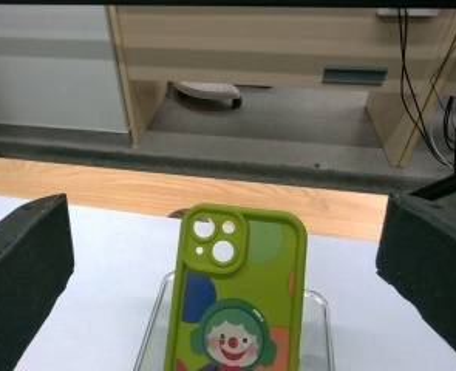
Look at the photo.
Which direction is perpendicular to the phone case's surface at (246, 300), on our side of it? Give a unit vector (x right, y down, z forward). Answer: [-0.06, -0.15, -0.99]
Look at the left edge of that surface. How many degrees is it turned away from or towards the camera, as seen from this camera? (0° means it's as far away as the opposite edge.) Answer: 0°
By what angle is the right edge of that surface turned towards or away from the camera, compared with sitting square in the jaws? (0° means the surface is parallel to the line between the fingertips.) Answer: 9° towards
